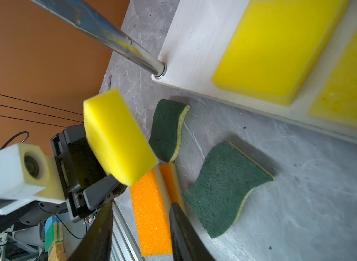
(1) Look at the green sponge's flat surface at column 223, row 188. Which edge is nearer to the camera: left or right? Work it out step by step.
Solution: Normal (right, down, forward): (-0.57, -0.17, -0.81)
Result: The right edge
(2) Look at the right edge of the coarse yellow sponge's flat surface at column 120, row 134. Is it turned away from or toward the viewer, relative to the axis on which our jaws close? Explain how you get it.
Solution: Normal (right, down, forward): (0.55, -0.23, -0.80)
Line between the fingertips: (0.97, -0.01, 0.24)
Result: Away from the viewer
